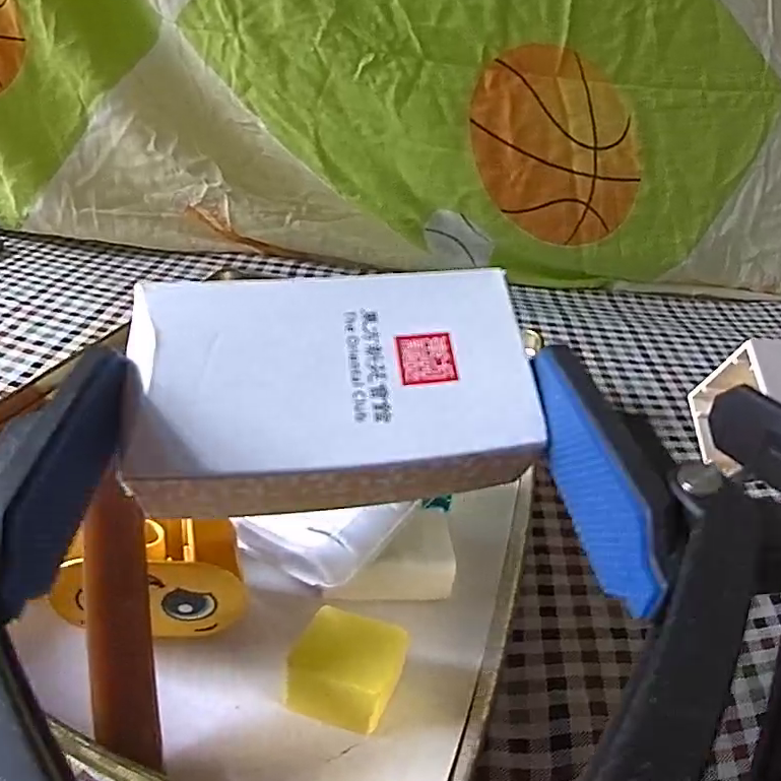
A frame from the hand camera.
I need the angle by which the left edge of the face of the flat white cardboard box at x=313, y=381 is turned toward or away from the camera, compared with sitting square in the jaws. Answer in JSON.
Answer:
{"direction": "none", "degrees": 0}
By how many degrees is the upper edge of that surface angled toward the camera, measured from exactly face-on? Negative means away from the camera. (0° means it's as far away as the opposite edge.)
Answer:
-28
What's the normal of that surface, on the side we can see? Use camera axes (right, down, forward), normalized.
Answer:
[0.10, -0.46, -0.88]
